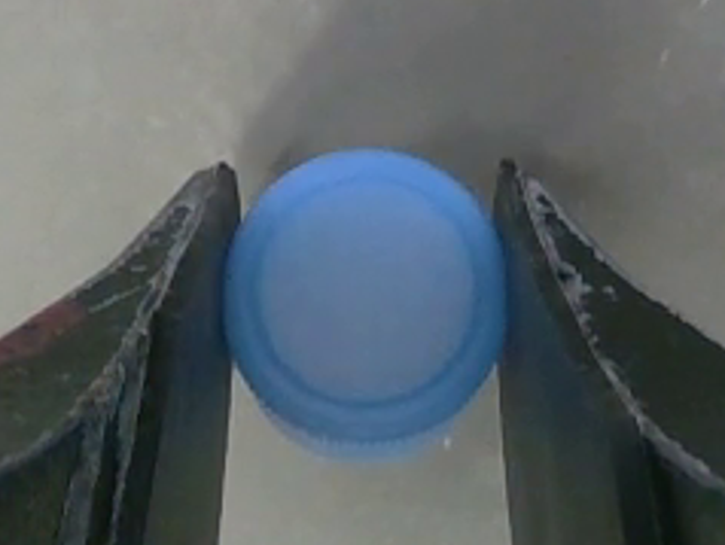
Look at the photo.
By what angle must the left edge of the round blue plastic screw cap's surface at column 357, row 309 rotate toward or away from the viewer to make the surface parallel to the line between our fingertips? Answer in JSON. {"turn": "away", "degrees": 1}
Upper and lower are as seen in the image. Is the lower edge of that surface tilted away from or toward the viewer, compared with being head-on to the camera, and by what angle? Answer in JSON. {"direction": "toward", "degrees": 10}
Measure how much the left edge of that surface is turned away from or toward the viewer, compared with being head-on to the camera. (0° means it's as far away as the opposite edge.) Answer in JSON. {"direction": "none", "degrees": 0}
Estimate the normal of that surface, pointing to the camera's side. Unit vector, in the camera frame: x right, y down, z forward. (0.00, -0.20, -0.98)
